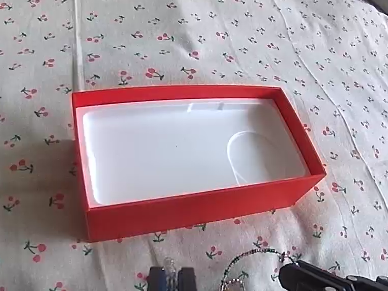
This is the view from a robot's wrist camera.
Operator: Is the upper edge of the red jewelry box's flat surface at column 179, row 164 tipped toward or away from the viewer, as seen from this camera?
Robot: away from the viewer
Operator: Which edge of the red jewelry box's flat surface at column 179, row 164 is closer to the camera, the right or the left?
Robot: the left edge
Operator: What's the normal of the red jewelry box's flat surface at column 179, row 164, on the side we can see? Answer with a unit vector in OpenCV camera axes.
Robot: [0.30, -0.55, -0.78]
